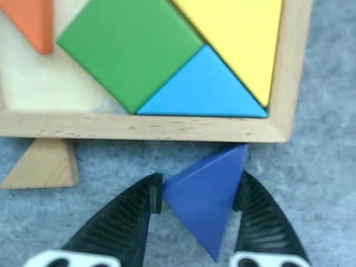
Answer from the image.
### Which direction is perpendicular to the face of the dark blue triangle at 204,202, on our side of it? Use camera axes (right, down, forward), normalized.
(-0.03, 0.35, -0.94)

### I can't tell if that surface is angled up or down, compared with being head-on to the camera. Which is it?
down

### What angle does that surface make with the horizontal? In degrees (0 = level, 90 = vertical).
4°

